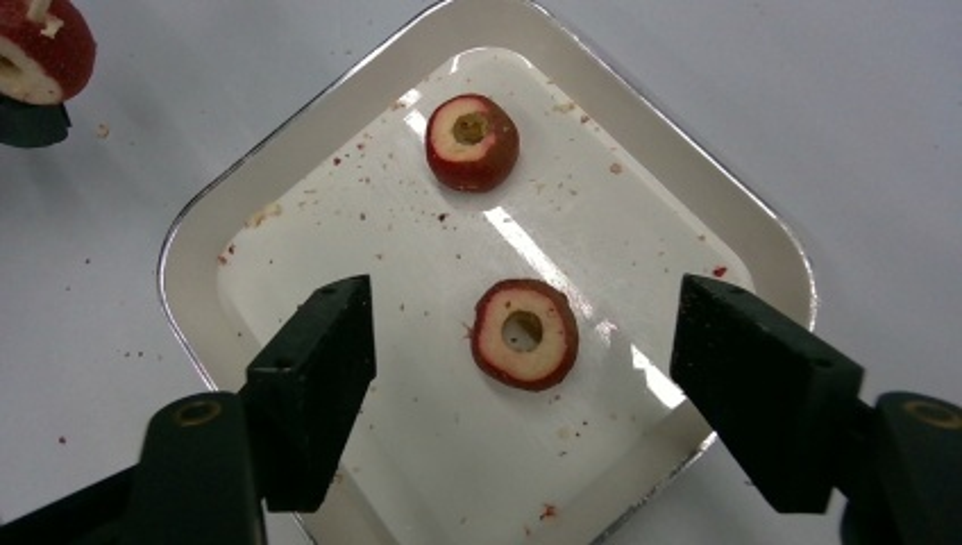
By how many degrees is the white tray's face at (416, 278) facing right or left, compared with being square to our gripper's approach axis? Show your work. Normal (right, down, forward): [-0.12, -0.22, -0.97]
Fingers: [-0.01, -0.31, 0.95]
Result: 9° left
